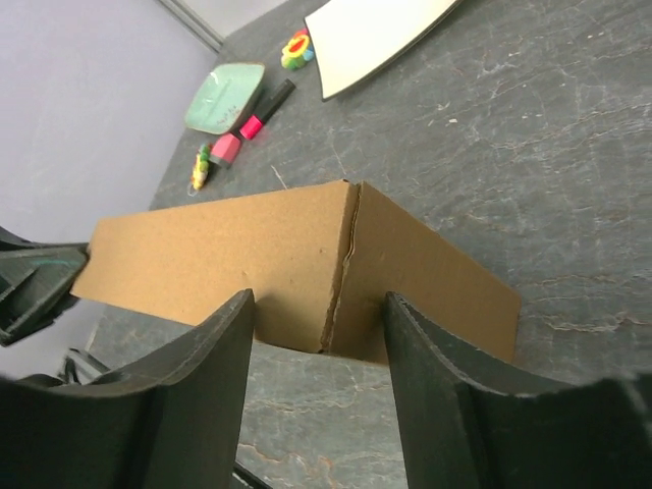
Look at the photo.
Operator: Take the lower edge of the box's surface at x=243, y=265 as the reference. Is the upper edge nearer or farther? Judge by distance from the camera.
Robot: Farther.
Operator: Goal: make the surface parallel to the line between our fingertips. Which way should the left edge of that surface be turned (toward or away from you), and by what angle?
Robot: Turn it toward me by 40 deg.
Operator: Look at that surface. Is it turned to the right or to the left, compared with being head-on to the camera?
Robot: To the left.
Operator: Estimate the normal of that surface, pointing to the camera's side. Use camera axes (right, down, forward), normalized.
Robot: (-0.64, -0.30, -0.70)
